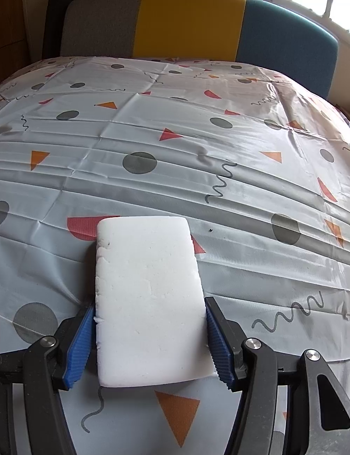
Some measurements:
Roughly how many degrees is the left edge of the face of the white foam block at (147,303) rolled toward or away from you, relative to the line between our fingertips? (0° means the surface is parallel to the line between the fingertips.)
2° toward
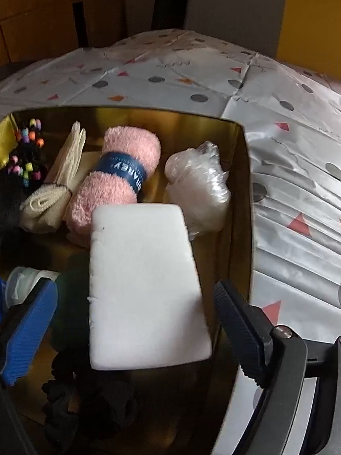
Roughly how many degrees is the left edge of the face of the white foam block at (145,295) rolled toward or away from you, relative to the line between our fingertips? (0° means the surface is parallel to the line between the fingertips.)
3° toward
